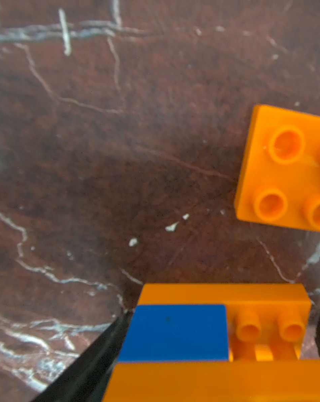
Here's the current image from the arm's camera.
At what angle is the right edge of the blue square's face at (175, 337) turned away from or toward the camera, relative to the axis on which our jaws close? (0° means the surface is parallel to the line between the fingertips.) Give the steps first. Normal (right, down, forward): x=-0.08, y=-0.89, z=-0.45
Line between the fingertips: x=0.96, y=0.01, z=-0.27
Result: Away by 2 degrees
